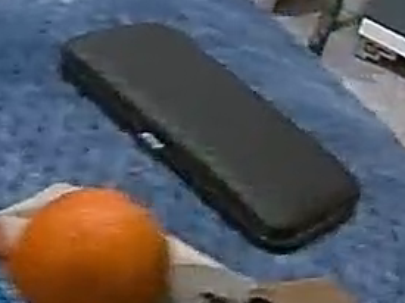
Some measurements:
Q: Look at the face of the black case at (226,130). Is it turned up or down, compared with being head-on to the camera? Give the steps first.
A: Normal (right, down, forward): [0.34, -0.78, -0.53]
Result: up
